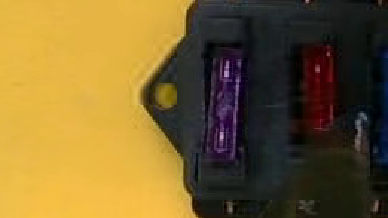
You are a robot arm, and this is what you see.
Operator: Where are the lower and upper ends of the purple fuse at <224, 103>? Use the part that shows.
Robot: <221, 160> and <228, 47>
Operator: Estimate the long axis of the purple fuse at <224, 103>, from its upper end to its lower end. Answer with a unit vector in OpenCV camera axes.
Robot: [-0.06, 0.99, 0.08]
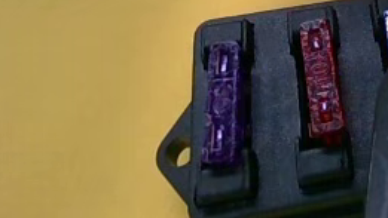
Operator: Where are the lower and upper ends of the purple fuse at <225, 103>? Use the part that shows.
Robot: <224, 167> and <226, 42>
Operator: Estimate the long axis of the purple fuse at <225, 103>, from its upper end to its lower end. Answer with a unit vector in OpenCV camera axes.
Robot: [0.01, 0.92, -0.40]
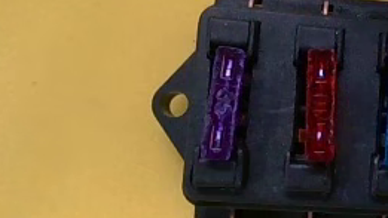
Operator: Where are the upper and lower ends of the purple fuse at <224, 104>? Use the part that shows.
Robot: <232, 48> and <215, 162>
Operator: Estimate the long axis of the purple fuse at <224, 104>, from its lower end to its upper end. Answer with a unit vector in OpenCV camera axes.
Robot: [0.14, -0.99, 0.10]
